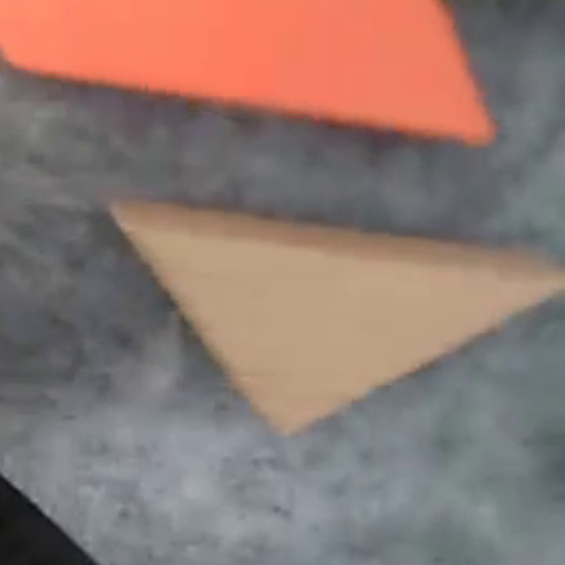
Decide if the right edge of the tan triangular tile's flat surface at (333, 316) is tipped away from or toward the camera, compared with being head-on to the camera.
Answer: Away from the camera.
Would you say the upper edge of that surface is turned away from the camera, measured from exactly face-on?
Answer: No.
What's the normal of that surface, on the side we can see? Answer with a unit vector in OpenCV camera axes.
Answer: [0.29, 0.46, -0.84]
